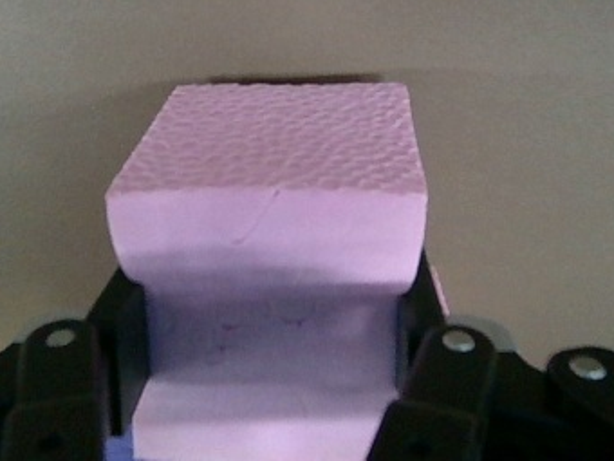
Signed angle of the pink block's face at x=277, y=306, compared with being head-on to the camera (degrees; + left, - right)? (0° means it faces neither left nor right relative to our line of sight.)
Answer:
7
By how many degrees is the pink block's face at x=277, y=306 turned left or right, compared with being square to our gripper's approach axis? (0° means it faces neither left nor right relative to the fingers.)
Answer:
2° left
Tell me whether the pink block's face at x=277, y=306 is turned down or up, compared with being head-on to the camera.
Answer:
Down
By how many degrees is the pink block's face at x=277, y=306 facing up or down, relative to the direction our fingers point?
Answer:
10° down
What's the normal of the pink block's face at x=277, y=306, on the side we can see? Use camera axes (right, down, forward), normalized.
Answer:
[-0.06, 0.50, -0.86]
